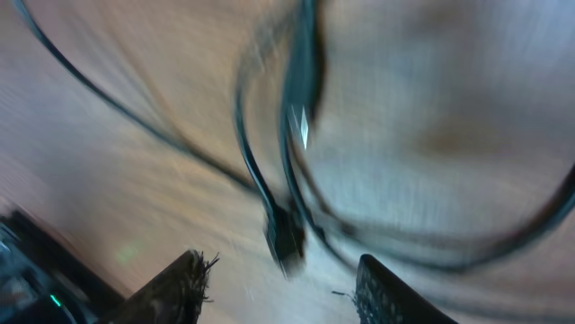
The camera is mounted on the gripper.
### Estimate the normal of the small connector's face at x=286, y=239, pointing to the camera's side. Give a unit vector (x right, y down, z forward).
x=-0.44, y=0.33, z=-0.83

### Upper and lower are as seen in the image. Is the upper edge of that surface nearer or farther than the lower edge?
nearer

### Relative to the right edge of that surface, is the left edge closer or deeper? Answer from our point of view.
deeper

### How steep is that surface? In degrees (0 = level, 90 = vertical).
0°

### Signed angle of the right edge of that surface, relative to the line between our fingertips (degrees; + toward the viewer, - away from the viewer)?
26

